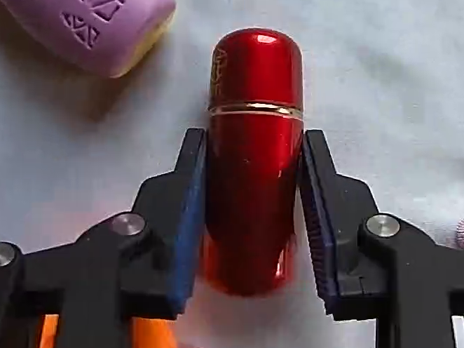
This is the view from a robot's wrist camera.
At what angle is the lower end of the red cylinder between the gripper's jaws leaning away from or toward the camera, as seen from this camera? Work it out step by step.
Ends: lower x=243, y=296; upper x=263, y=28
Axis, upper to lower (right, down, forward): x=-0.08, y=0.99, z=0.07
Result: 3 deg away from the camera

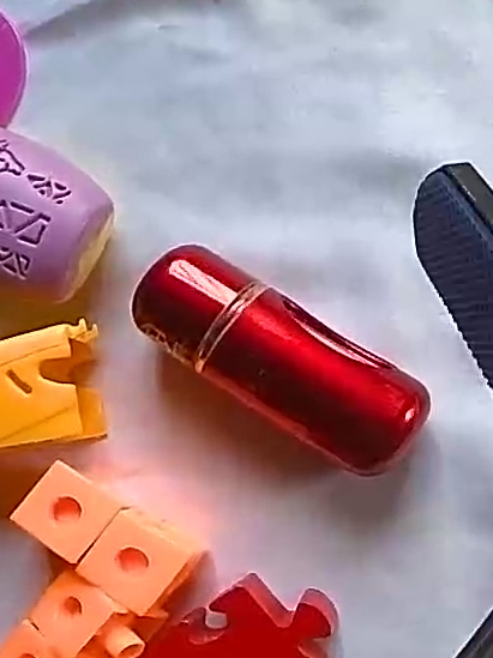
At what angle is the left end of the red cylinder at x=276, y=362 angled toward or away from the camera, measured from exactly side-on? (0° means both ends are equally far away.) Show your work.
Ends: left x=144, y=272; right x=411, y=444
Axis, right to left (right, down, forward): x=-0.81, y=-0.57, z=0.16
Result: 6 deg away from the camera

